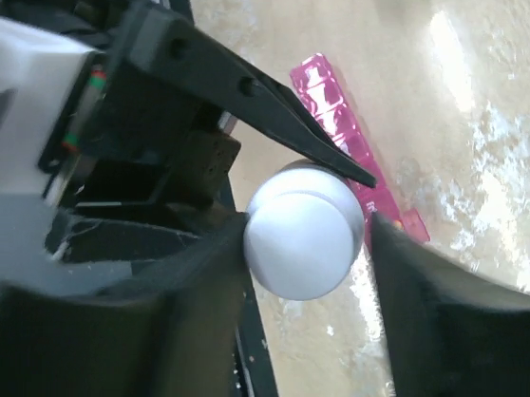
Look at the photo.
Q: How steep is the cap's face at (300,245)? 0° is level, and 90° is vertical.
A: 17 degrees
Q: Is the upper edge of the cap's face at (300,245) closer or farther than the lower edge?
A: closer
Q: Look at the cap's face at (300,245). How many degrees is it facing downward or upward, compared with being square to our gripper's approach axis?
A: 45 degrees up
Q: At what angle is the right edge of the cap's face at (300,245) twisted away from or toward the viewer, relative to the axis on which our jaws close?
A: 6 degrees toward
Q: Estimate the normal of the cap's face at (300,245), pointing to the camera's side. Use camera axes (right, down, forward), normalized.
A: x=-0.22, y=0.16, z=-0.96
